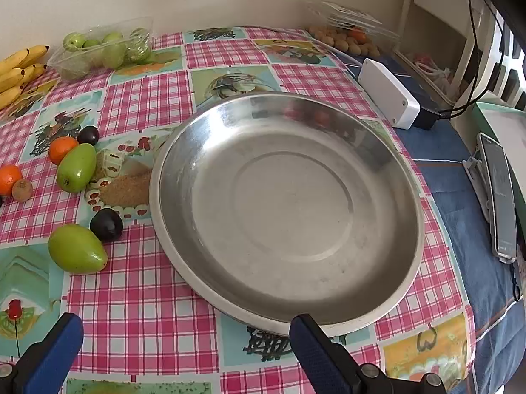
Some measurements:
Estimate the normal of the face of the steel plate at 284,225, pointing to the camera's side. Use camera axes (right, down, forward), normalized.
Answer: [0.10, -0.56, -0.82]
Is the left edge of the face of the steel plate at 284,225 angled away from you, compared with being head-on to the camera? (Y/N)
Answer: N
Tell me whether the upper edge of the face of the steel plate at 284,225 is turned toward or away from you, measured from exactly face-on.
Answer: Away
